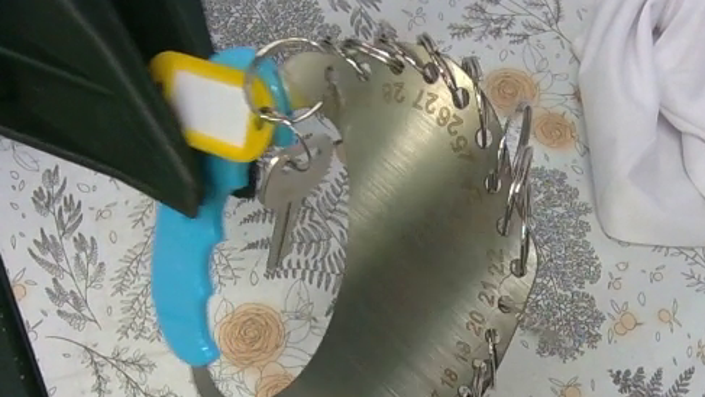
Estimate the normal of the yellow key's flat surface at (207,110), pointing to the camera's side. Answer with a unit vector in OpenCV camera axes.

x=-0.65, y=0.23, z=-0.72

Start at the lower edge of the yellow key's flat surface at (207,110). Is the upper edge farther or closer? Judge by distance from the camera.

closer

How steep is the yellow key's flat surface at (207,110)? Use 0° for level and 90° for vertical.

55°

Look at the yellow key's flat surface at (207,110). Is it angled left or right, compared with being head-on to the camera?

left

